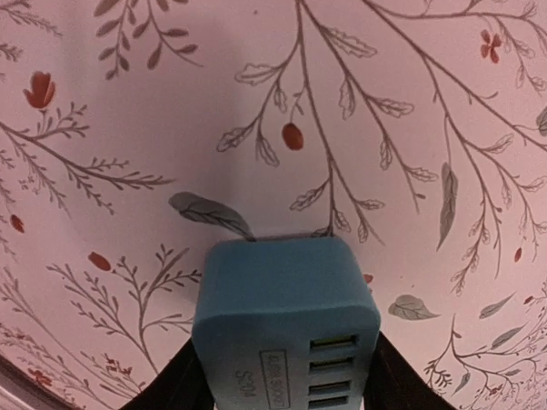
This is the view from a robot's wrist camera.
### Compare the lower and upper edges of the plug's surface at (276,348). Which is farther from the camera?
Lower

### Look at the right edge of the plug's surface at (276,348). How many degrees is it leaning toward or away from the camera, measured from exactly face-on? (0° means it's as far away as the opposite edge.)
5 degrees away

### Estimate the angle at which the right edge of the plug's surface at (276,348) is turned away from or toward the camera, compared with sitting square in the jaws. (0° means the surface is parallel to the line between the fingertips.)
6 degrees away

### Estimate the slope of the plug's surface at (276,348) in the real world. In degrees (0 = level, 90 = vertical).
4 degrees

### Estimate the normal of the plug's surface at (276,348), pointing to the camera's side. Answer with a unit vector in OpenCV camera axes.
x=0.05, y=0.34, z=-0.94

